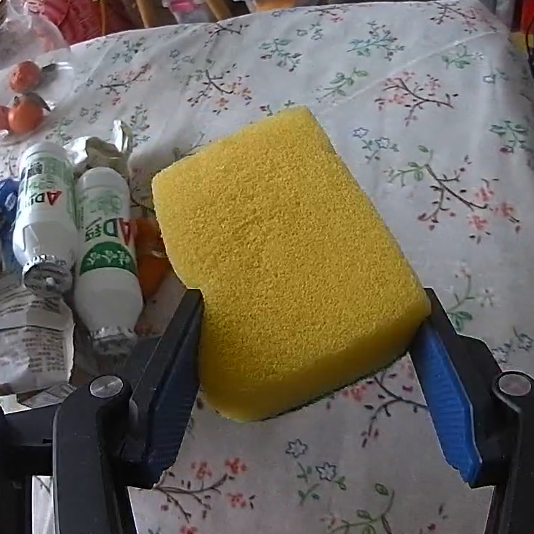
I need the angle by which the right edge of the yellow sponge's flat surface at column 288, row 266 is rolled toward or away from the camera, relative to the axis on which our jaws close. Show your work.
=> Normal (right, down, forward): x=-0.27, y=-0.51, z=-0.82
Line between the fingertips: x=1.00, y=0.01, z=-0.09
Result: toward by 12 degrees
